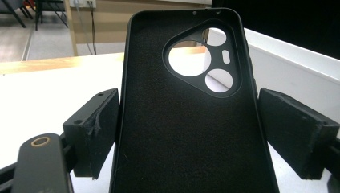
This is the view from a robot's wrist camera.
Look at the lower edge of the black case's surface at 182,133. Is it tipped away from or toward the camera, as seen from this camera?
Toward the camera
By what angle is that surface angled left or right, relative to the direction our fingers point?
0°
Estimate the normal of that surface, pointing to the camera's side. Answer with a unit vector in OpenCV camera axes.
(0.00, -0.42, -0.91)
